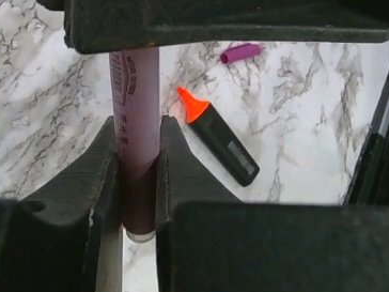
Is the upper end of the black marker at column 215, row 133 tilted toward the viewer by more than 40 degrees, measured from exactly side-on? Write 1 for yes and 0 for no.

0

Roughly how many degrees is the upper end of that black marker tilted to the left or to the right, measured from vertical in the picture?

38 degrees left.

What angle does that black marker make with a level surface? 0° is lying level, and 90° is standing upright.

1 degree.

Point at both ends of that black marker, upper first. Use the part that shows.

column 179, row 87 and column 253, row 181

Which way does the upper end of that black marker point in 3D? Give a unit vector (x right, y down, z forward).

x=-0.60, y=-0.75, z=-0.28

